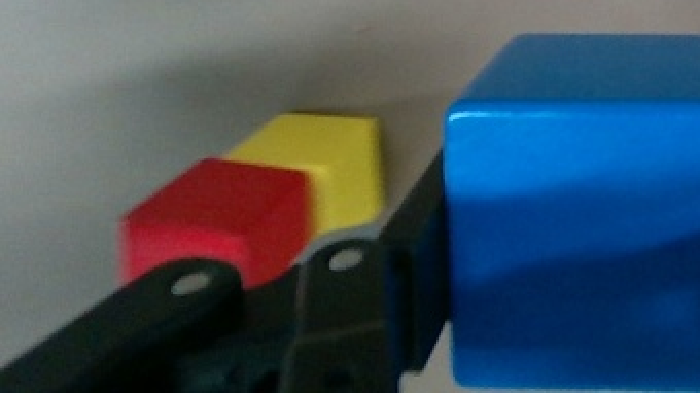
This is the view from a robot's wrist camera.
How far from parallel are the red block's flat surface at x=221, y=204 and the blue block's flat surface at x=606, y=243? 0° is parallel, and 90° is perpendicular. 82°
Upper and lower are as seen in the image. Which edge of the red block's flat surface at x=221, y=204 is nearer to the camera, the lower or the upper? Lower
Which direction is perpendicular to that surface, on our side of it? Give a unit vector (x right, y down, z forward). x=-0.02, y=-0.86, z=-0.51
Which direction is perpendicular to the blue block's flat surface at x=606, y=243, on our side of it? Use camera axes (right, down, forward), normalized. x=-0.39, y=0.35, z=-0.85
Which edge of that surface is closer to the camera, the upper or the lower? Upper
